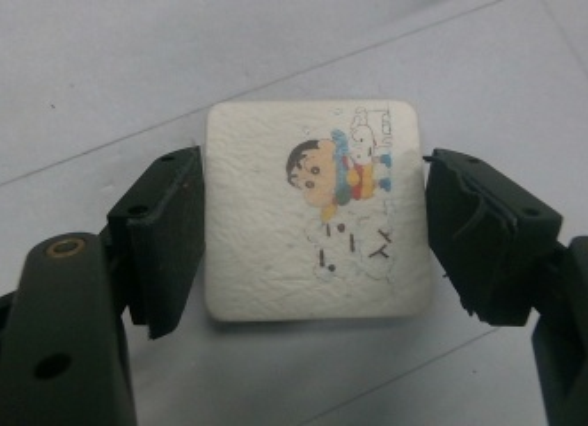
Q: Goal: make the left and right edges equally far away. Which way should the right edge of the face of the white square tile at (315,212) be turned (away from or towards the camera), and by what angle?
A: Turn it 5° towards the camera.
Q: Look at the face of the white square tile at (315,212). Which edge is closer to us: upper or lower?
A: The lower edge.
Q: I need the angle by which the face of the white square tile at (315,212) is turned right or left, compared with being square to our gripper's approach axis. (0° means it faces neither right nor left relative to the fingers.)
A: 1° right.
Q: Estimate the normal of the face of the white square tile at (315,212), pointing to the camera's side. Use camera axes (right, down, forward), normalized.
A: x=0.03, y=-0.16, z=-0.99
